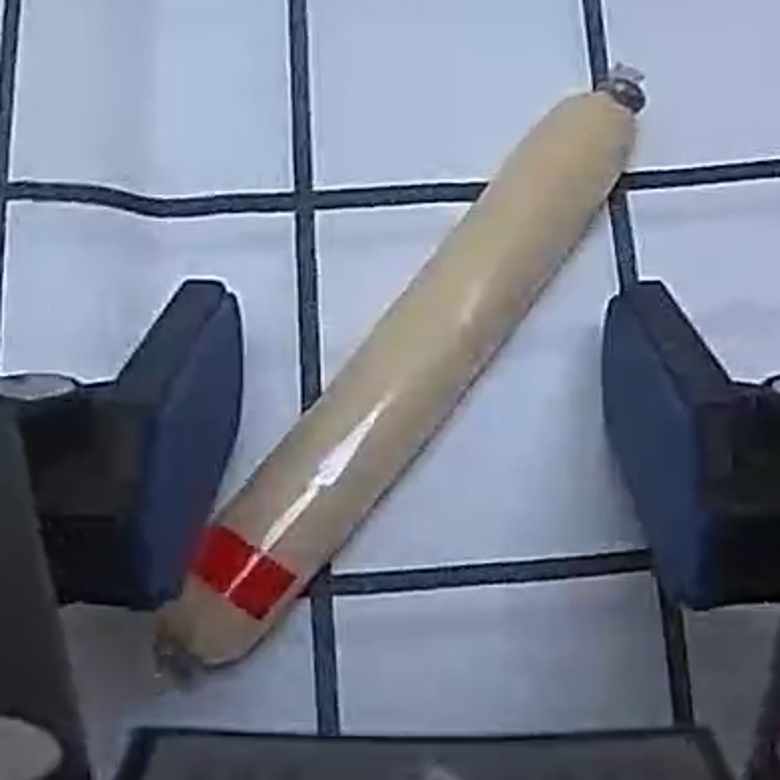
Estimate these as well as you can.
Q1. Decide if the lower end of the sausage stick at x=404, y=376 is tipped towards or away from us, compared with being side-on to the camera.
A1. towards

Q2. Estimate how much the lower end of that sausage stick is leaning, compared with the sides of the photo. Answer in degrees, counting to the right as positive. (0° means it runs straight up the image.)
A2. -38

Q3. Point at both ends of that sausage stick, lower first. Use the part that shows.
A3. x=168, y=671 and x=633, y=73

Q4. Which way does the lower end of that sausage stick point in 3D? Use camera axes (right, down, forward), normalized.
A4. (-0.59, 0.76, -0.27)

